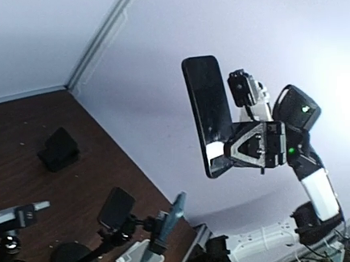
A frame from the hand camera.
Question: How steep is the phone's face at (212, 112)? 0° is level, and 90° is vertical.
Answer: 41 deg

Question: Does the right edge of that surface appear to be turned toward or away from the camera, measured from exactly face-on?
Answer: Away

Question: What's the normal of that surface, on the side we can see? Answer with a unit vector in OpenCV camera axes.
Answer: [0.69, -0.04, -0.72]

